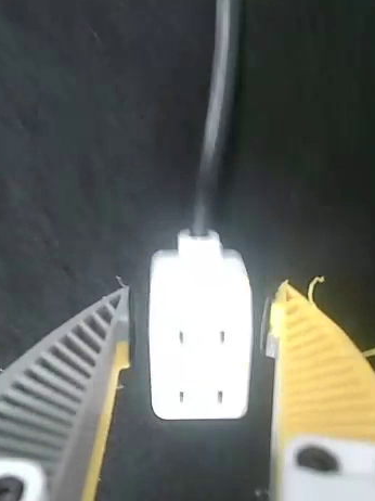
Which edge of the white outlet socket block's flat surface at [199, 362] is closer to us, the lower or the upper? upper
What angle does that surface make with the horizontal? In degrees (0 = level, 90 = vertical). 7°
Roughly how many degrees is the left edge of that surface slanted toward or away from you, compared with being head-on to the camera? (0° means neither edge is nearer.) toward by 3°
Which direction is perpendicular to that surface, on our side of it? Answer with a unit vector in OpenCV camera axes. [0.02, 0.31, -0.95]
